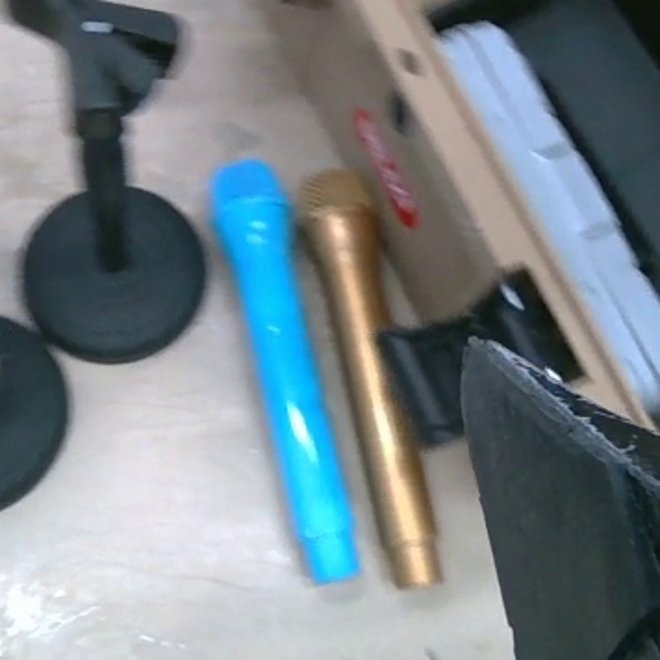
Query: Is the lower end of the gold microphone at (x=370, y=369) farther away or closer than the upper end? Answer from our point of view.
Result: Closer.
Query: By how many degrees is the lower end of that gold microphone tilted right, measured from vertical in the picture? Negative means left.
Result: 12
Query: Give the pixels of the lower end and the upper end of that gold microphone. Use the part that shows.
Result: (x=416, y=588) and (x=327, y=170)
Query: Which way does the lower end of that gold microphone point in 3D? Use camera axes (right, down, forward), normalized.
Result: x=0.19, y=0.95, z=-0.25
